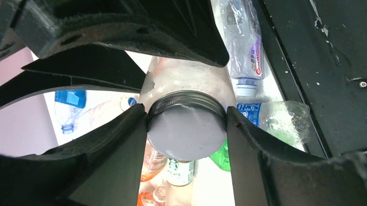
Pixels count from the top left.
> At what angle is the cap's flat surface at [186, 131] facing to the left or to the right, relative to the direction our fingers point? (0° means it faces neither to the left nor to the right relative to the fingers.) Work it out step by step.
Normal (right, down, forward): [-0.02, 0.56, -0.83]
Fingers: [0.04, -0.82, 0.57]
Result: 2 deg right
